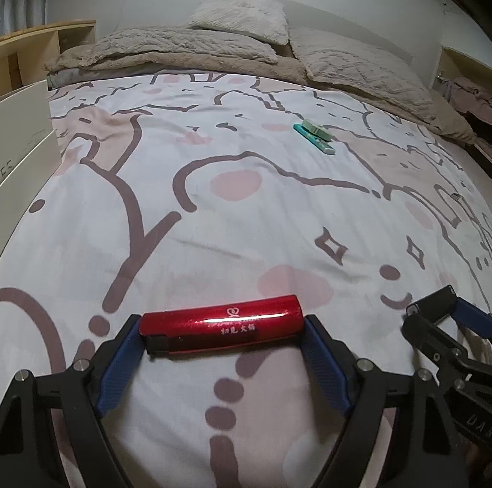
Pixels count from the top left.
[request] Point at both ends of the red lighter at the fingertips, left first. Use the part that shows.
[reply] (139, 337) and (302, 312)
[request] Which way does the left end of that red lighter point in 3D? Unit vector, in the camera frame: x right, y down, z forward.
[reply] x=-0.97, y=0.14, z=-0.18
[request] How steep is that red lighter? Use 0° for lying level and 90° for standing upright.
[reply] 5°
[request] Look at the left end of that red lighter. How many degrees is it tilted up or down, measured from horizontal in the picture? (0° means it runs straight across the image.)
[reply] 9° down
